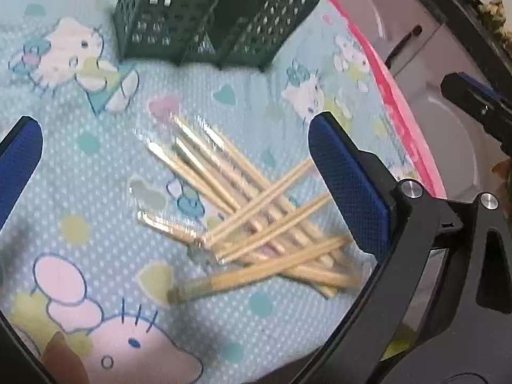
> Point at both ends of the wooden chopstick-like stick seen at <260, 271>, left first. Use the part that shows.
<167, 294> and <349, 235>
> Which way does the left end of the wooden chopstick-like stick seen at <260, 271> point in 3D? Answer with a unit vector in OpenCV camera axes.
x=-0.71, y=0.07, z=-0.70
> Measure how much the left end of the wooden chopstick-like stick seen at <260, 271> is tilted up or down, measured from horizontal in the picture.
18 deg down
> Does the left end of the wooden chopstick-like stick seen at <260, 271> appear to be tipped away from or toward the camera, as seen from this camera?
toward
